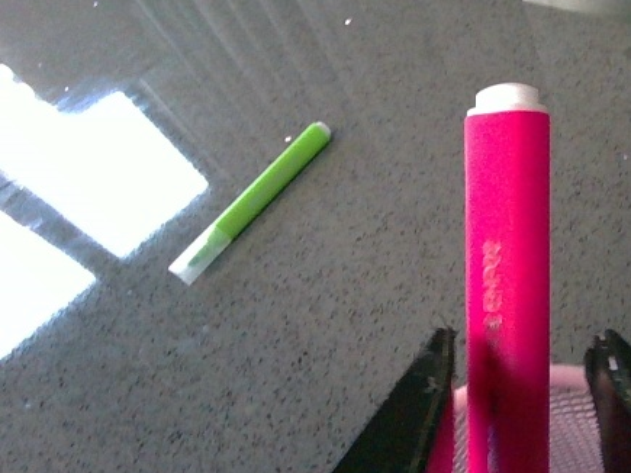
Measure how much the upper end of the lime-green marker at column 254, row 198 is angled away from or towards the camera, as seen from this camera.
Away by 11°
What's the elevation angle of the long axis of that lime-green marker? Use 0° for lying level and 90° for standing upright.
1°
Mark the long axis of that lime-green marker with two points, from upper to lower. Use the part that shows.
column 325, row 125 and column 178, row 276
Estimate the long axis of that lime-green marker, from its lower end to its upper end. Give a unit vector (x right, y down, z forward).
[0.64, -0.74, 0.21]
